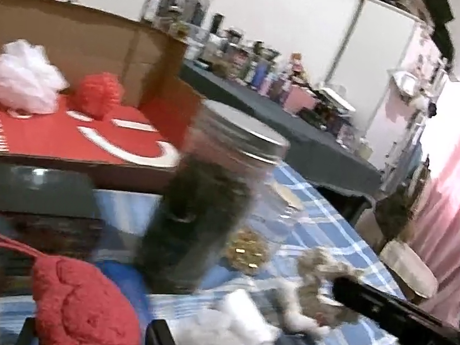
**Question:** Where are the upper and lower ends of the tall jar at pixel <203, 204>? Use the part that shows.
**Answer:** <249, 115> and <152, 291>

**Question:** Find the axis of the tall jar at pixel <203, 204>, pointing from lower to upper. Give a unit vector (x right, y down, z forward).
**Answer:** x=0.47, y=-0.84, z=-0.27

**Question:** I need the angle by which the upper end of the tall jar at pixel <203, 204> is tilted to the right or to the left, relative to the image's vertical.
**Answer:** Right by 29 deg.

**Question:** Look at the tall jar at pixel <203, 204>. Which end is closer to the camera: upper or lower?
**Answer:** Upper.

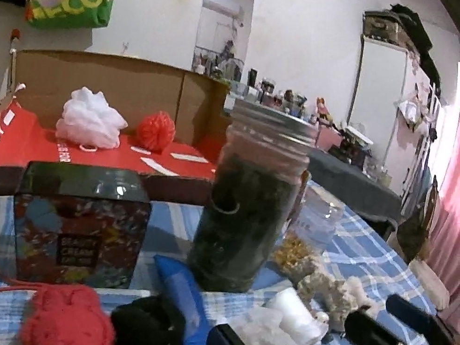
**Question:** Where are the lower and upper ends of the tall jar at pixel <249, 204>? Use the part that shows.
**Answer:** <211, 295> and <275, 109>

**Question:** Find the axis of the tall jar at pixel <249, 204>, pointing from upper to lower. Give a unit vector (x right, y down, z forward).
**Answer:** x=-0.30, y=0.93, z=0.21

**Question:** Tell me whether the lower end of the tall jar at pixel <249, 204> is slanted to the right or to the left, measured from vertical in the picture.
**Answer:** Left.

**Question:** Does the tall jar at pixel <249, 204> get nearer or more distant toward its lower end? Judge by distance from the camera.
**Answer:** More distant.

